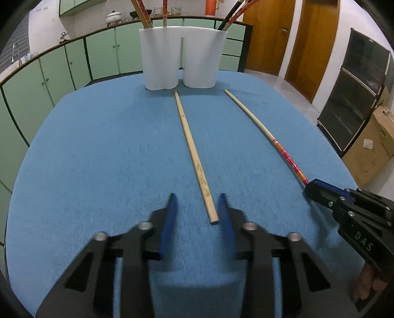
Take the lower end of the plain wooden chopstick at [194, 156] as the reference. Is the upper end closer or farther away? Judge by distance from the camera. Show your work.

Ends: upper [174, 89]; lower [215, 223]
Axis, lower to upper (right, down, forward): (-0.24, -0.75, 0.62)
Result: Farther away.

